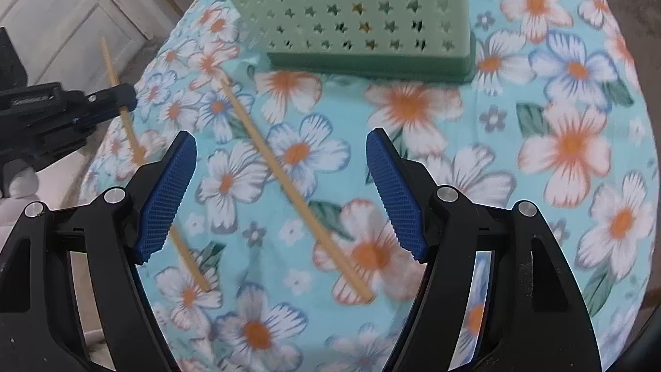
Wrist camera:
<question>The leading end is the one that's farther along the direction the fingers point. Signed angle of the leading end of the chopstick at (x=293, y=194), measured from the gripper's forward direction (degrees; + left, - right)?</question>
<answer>28</answer>
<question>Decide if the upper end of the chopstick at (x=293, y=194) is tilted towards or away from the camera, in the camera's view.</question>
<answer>Away from the camera</answer>
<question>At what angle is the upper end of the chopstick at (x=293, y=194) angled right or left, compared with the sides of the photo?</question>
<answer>34 degrees left</answer>
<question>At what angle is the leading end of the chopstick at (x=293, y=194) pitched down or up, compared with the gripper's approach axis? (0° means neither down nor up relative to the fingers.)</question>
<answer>17 degrees up</answer>
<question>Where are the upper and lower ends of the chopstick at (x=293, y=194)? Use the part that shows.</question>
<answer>(x=221, y=79) and (x=371, y=301)</answer>
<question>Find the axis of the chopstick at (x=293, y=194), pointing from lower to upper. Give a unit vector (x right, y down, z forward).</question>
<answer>x=-0.56, y=-0.72, z=0.42</answer>
